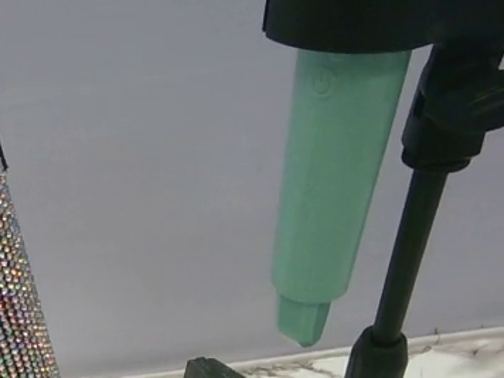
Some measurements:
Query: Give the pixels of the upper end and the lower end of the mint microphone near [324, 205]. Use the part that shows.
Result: [355, 50] and [296, 344]
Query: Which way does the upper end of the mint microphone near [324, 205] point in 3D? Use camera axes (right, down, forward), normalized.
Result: [0.06, -0.86, -0.51]
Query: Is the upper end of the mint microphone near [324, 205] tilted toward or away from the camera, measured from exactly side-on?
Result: Toward.
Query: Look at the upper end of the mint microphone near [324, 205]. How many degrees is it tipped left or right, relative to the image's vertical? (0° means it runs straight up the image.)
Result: 11 degrees right.
